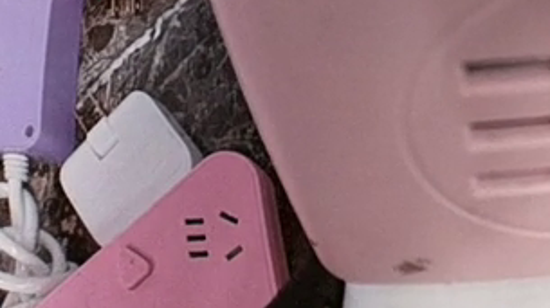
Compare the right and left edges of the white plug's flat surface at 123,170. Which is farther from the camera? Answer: The left edge
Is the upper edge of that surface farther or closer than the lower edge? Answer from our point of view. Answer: Farther
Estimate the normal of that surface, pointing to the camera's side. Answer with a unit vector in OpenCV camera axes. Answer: x=-0.36, y=-0.23, z=-0.90
